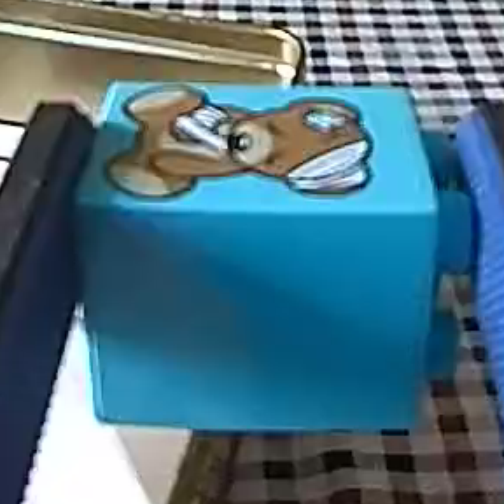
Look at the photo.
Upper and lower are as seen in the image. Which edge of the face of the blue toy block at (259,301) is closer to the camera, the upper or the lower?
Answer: Upper
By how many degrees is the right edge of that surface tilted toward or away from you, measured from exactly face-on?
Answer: 4 degrees toward
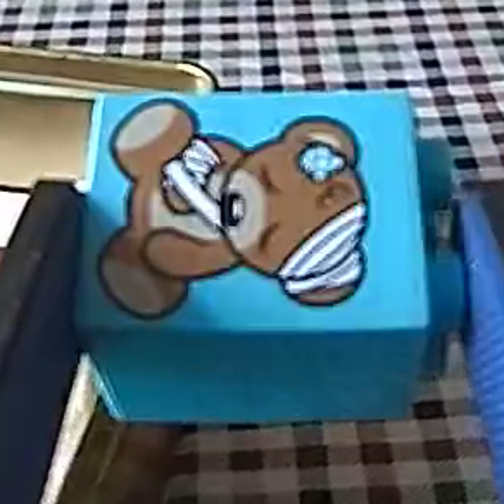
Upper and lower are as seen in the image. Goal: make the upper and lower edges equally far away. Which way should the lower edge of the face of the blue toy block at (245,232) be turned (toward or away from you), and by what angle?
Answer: Turn it 27 degrees away from me
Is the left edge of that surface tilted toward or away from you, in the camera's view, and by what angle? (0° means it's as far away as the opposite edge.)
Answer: 4 degrees away
